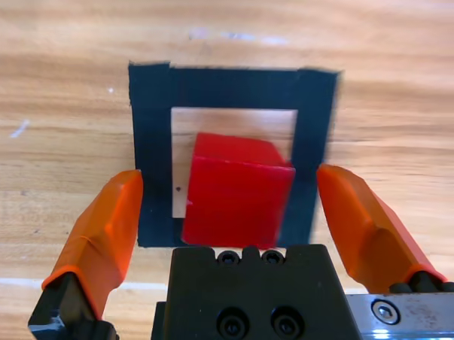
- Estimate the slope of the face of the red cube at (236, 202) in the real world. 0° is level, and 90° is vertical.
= 3 degrees
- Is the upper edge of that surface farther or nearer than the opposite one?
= nearer
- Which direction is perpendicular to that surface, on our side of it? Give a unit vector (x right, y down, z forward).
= [0.02, 0.39, -0.92]
